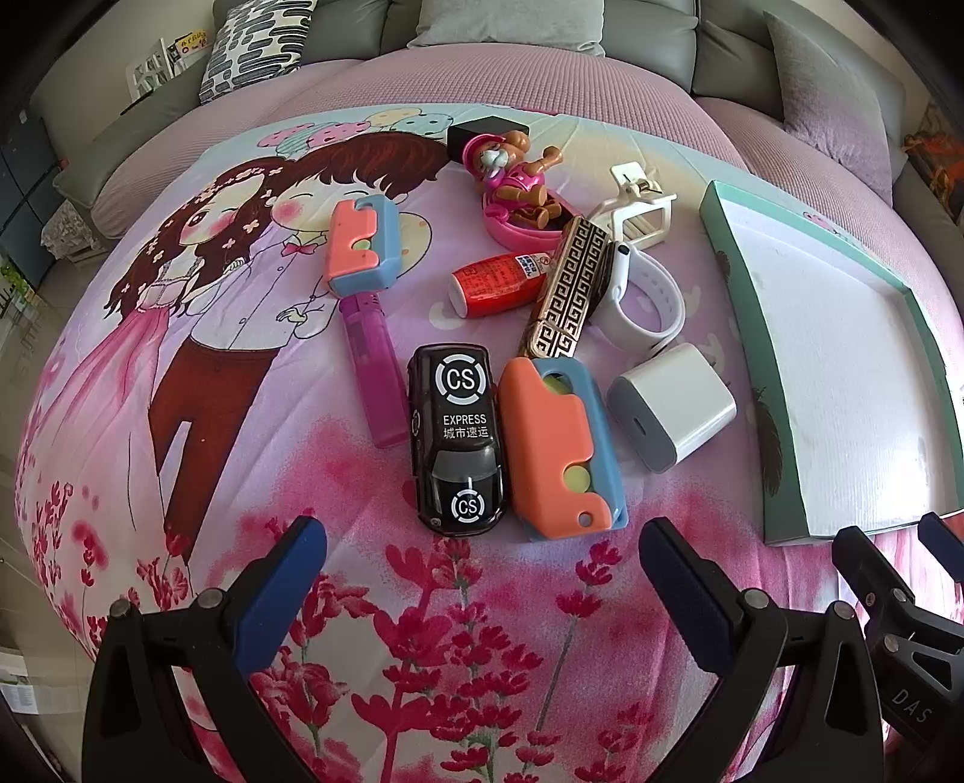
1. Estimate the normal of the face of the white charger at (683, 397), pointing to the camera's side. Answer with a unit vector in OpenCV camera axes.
x=0.00, y=-0.47, z=-0.88
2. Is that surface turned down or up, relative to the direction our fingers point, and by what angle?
40 deg up
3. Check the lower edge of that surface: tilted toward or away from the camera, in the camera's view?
toward the camera
